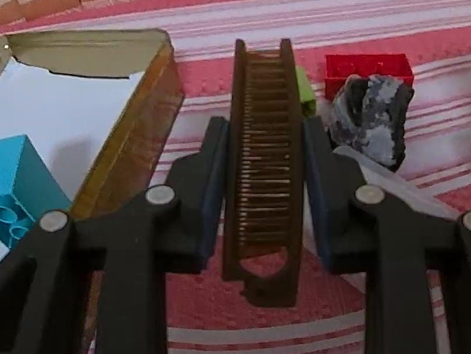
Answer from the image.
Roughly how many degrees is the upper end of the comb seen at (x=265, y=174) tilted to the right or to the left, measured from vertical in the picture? 1° right.
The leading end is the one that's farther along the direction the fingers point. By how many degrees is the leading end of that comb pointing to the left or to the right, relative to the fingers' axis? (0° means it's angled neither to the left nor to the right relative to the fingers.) 1° right.
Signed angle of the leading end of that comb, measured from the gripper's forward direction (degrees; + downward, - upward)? -31
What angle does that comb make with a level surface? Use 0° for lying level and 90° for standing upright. 16°.
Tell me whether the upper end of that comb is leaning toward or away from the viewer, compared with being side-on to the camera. Away.
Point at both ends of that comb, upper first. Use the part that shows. (x=266, y=39) and (x=263, y=307)
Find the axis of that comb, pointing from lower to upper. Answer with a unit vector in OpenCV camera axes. [0.05, -0.93, 0.36]
